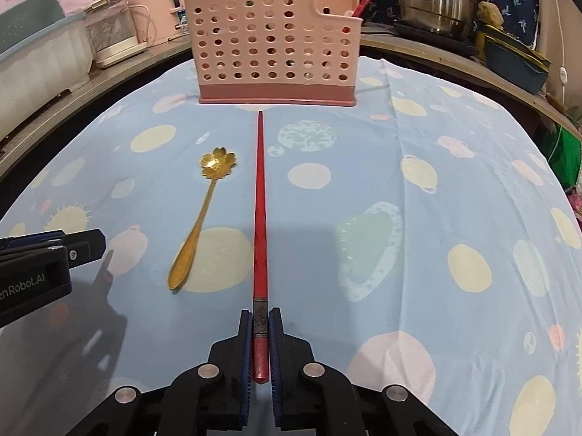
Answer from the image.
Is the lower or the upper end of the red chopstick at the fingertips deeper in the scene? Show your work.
Ends: upper <260, 111>; lower <260, 383>
Axis, lower to upper (right, down, forward): [-0.07, -0.72, 0.69]
Result: upper
